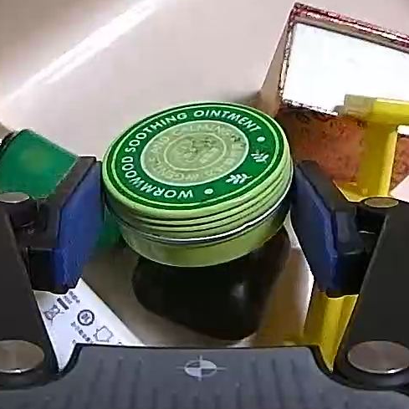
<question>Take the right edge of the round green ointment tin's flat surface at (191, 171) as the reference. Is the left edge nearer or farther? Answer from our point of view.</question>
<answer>farther</answer>
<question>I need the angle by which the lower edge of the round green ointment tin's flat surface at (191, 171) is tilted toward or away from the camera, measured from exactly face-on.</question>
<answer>43 deg toward</answer>
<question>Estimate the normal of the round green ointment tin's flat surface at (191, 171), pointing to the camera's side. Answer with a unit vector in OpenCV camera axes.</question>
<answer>(-0.15, -0.64, -0.75)</answer>
